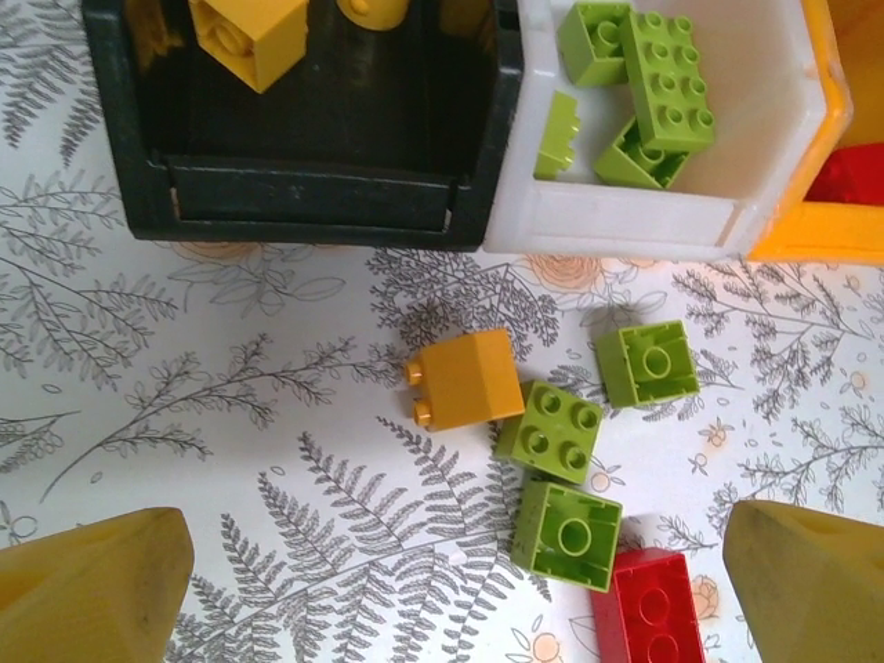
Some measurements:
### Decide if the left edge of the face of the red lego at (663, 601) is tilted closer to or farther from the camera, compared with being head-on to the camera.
closer

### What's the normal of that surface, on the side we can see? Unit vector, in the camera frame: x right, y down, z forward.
(0.11, -0.23, -0.97)

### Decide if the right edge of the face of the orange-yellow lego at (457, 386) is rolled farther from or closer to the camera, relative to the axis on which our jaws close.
closer

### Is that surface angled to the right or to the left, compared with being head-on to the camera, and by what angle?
29 degrees left

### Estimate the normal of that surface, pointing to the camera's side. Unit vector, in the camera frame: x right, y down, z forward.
(-0.51, -0.03, -0.86)

